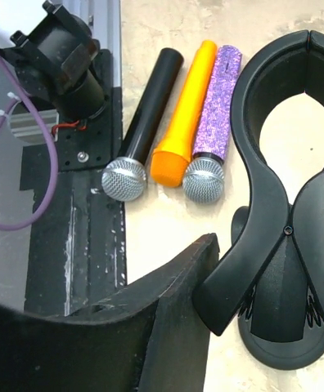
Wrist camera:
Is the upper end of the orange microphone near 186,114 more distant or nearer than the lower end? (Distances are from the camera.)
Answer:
More distant
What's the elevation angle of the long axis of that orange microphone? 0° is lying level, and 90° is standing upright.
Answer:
5 deg
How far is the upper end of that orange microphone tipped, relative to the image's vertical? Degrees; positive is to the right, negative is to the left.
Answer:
19
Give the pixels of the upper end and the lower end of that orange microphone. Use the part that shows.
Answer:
211,41 and 162,185
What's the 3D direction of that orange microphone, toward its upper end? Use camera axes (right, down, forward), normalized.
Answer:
x=0.27, y=-0.87, z=0.40
